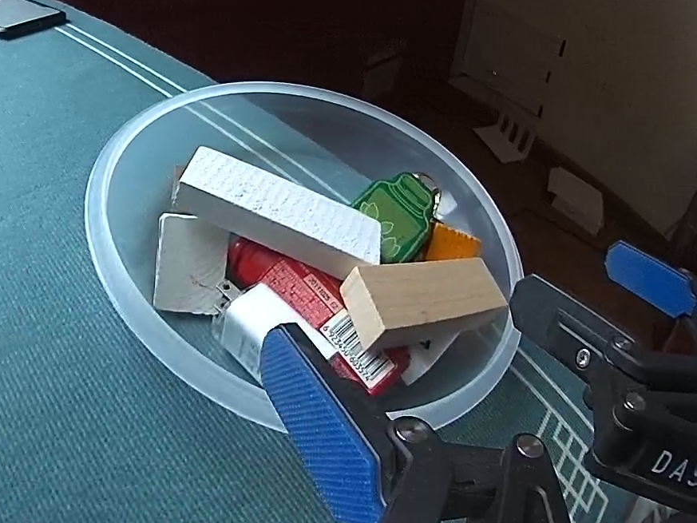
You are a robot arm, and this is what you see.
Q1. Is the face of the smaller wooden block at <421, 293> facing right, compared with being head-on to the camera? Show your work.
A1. Normal (right, down, forward): [0.51, -0.61, -0.61]
Result: Yes

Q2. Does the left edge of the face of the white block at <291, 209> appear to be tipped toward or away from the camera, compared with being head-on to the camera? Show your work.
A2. Normal (right, down, forward): [0.44, -0.62, -0.65]
Result: Toward

